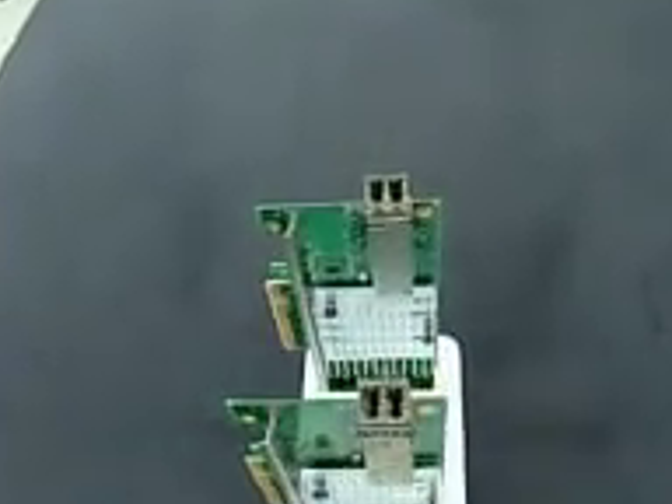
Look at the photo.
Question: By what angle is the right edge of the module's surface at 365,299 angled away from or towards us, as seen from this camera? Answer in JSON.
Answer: {"direction": "towards", "degrees": 6}

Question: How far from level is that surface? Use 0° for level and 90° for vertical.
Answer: 88°.

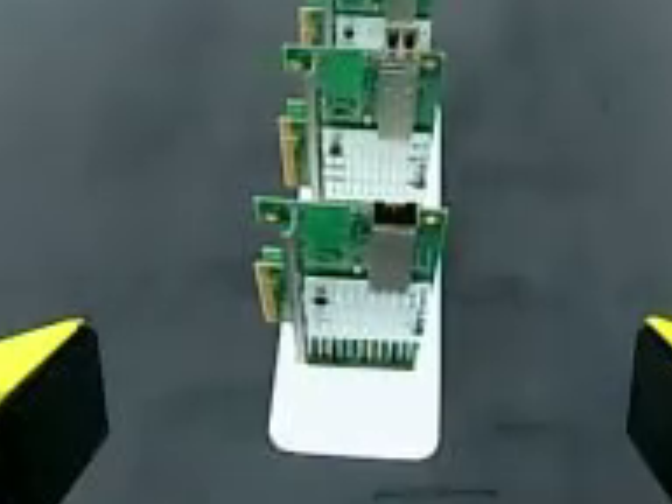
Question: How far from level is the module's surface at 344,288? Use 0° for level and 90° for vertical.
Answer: 87°.

